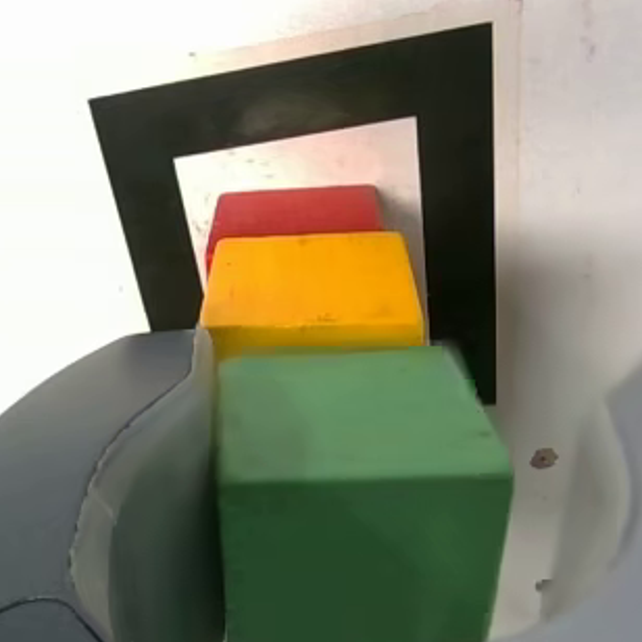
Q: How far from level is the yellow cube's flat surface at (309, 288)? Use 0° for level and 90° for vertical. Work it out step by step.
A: Normal (right, down, forward): [-0.01, -0.87, -0.50]
Up: [0.02, 0.48, -0.88]
Result: 88 degrees
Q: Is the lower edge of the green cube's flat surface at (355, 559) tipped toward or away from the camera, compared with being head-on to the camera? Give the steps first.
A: Normal (right, down, forward): [0.06, 0.31, -0.95]
Result: away
